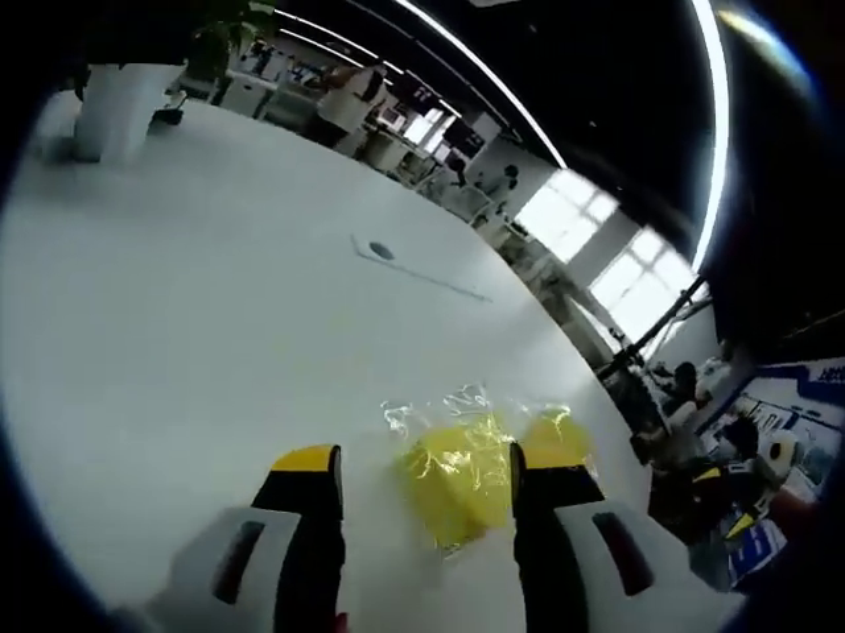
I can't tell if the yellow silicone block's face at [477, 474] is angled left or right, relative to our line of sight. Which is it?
right
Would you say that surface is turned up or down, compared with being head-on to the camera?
up
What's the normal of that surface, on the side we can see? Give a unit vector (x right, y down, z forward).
(0.57, -0.68, -0.46)
